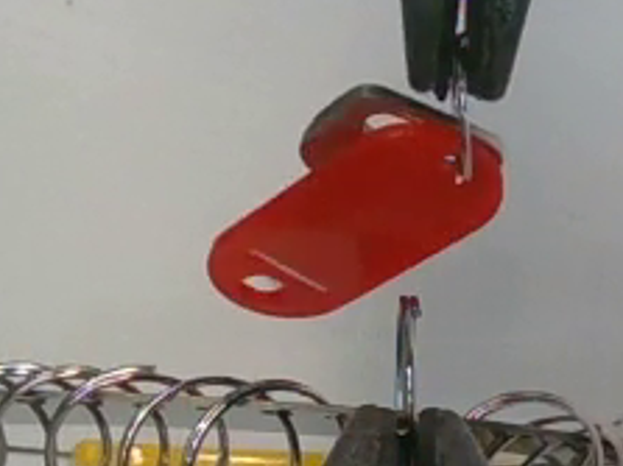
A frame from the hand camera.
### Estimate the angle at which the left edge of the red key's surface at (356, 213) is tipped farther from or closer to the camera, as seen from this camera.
Farther from the camera by 7 degrees

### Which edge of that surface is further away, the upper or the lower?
The lower edge

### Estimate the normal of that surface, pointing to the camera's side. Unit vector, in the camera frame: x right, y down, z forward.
(-0.11, 0.69, -0.71)

